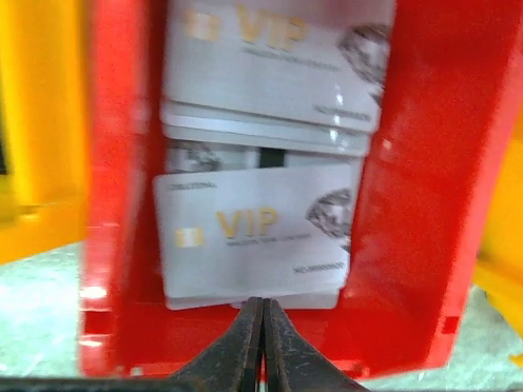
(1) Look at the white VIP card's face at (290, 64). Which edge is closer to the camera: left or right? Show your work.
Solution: Normal (right, down, forward): (0.22, 0.11, -0.97)
Result: left
